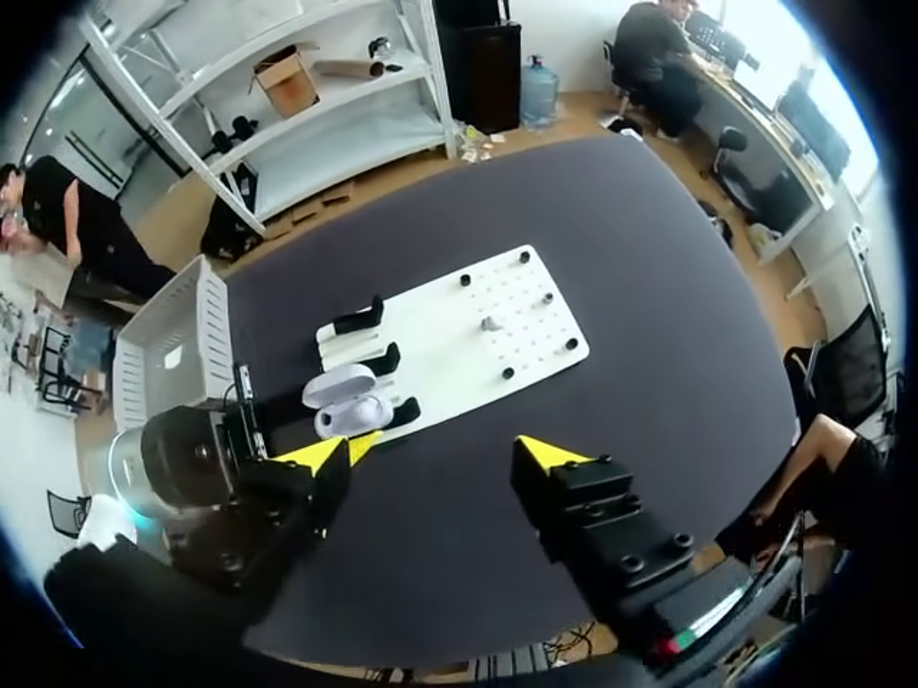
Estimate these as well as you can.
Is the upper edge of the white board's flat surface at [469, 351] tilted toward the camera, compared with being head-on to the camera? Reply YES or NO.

NO

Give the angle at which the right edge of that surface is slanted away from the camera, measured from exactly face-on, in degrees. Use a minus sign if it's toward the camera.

-2

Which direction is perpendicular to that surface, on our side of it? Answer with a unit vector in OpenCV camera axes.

x=-0.07, y=-0.28, z=-0.96

